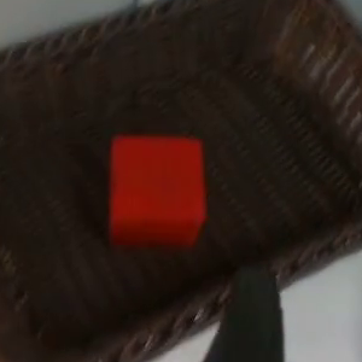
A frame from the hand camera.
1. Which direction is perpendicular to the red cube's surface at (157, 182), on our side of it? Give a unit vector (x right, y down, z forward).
x=0.12, y=-0.42, z=-0.90
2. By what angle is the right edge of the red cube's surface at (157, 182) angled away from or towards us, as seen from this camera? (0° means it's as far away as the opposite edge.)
away from us by 6 deg
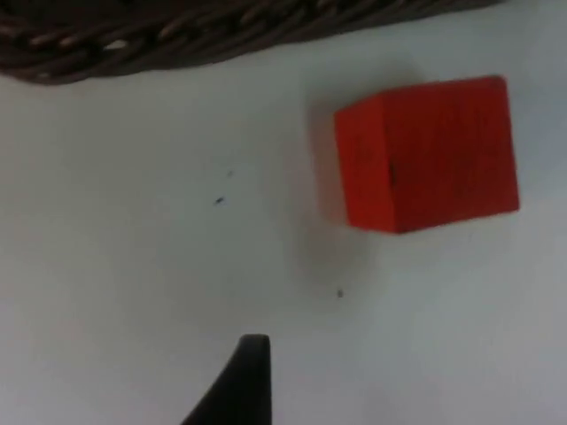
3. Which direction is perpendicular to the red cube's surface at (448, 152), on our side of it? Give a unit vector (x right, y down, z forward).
x=0.21, y=0.00, z=-0.98
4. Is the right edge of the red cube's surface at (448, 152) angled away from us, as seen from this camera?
yes
